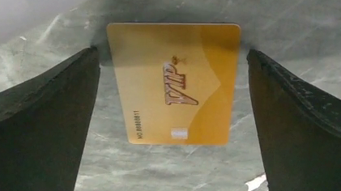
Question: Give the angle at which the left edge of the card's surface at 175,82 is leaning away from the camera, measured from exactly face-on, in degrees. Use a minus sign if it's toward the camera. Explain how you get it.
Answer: Normal (right, down, forward): (-0.05, 0.77, -0.63)
Result: 3

